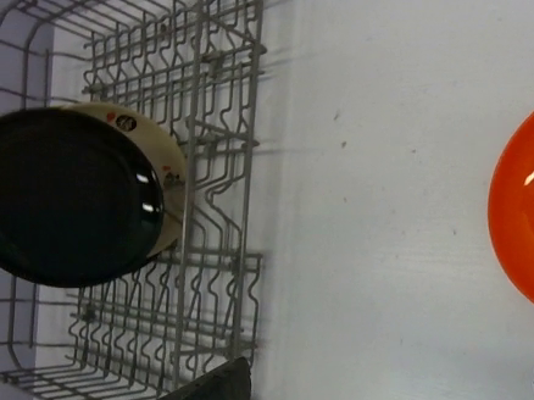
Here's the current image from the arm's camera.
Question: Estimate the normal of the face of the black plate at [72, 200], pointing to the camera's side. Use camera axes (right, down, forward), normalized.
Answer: (0.27, 0.09, -0.96)

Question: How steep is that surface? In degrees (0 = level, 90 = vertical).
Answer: 64°

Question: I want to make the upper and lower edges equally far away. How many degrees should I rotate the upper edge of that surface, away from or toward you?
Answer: turn it away from me by 6°

